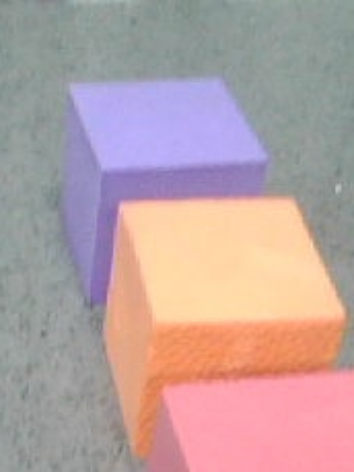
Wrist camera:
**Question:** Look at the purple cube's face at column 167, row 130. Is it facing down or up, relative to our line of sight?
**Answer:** Up.

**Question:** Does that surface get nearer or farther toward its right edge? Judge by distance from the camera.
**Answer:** Farther.

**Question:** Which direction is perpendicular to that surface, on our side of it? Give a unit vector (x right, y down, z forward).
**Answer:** (0.12, -0.82, -0.56)

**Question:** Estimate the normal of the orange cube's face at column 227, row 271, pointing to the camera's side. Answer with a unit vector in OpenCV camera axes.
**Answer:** (0.12, -0.82, -0.56)

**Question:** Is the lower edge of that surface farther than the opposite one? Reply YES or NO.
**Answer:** NO

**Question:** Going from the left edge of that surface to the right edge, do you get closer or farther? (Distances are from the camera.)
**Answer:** Farther.

